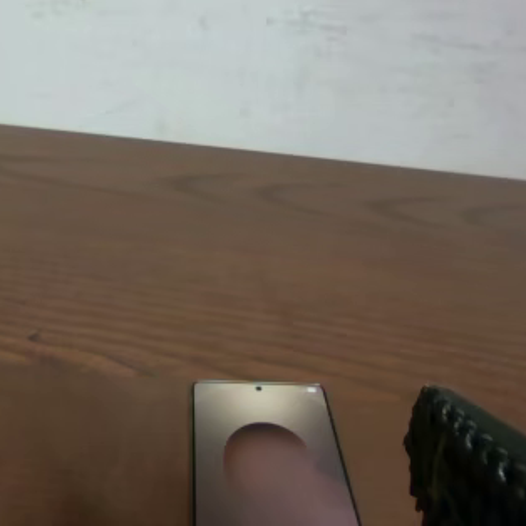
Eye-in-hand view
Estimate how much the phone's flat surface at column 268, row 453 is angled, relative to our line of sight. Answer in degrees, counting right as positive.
12
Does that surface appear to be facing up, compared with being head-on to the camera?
Yes
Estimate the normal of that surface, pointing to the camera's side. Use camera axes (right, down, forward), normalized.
(0.15, -0.80, -0.58)
